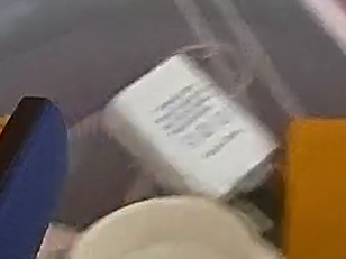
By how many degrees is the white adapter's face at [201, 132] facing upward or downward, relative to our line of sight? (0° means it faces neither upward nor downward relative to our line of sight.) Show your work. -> Normal (right, down, forward): [0.18, -0.46, -0.87]
Result: 28 degrees upward
